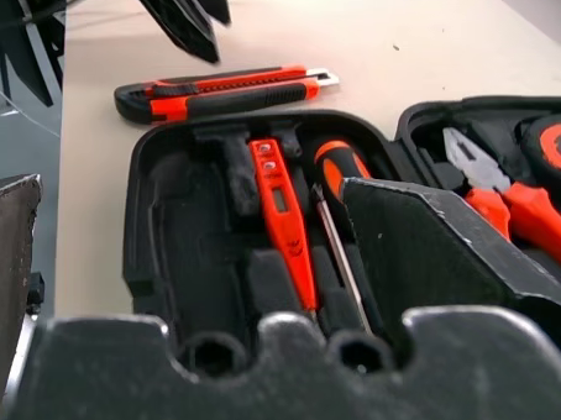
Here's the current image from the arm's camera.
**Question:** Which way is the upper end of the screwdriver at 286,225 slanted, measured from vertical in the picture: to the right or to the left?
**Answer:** left

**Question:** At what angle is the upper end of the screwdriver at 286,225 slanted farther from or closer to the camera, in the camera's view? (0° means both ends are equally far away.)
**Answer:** farther by 35 degrees

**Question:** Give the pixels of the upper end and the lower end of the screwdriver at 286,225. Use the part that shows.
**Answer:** 259,138 and 314,316

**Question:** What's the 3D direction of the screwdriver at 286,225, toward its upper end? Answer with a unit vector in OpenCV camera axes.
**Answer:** x=-0.23, y=-0.78, z=0.58

